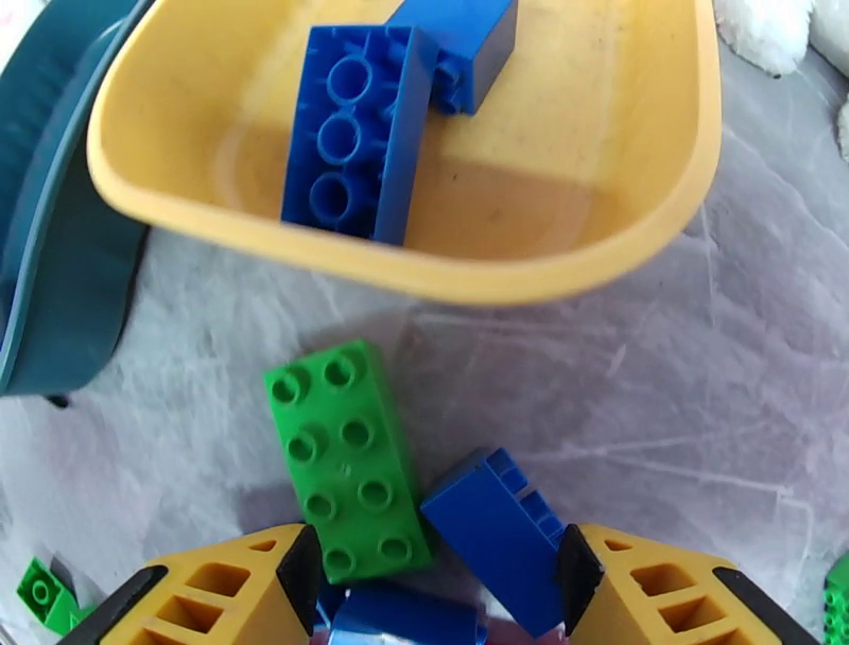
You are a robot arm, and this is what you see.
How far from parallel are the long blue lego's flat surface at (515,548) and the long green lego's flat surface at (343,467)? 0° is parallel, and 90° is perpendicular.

1 degree.

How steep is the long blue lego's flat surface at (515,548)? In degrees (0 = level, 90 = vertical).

3 degrees.

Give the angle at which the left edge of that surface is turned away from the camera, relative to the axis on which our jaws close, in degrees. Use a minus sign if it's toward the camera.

8

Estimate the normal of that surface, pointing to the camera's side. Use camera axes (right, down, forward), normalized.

[-0.16, -0.16, -0.97]

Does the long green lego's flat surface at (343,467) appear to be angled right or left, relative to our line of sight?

Left.

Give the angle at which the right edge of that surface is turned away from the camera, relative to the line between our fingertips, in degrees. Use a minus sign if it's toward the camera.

-7

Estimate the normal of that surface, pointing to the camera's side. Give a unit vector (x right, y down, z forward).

[-0.15, -0.14, -0.98]

